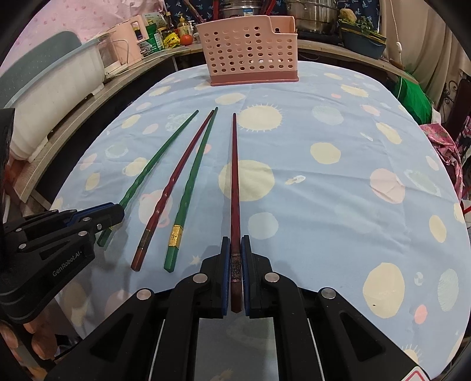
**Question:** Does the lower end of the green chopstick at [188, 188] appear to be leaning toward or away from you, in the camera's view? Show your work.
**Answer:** Ends: lower [167, 271]; upper [217, 107]
Axis, upper to lower (right, down, forward): [-0.10, 0.80, -0.59]
Result: Toward.

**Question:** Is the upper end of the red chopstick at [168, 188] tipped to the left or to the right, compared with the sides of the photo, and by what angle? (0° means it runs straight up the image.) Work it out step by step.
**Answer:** Ends: upper [213, 110]; lower [134, 270]
Result: 26 deg right.

